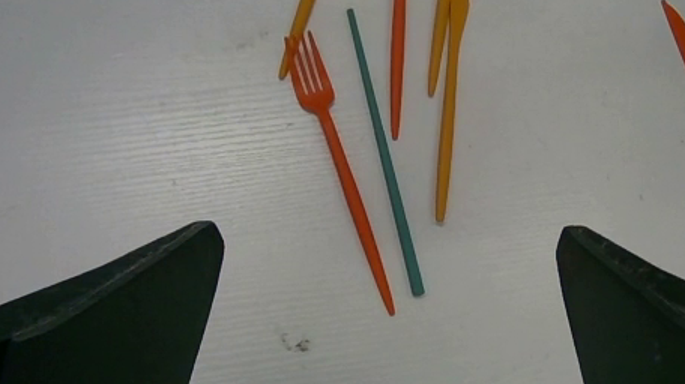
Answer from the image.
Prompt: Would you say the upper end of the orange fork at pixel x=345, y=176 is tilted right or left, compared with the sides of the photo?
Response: Left

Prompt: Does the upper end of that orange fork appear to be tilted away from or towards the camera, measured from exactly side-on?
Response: Away from the camera

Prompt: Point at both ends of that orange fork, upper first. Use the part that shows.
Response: x=295, y=36 and x=394, y=314

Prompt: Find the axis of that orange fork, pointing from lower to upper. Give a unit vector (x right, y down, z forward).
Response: x=-0.33, y=-0.93, z=0.17

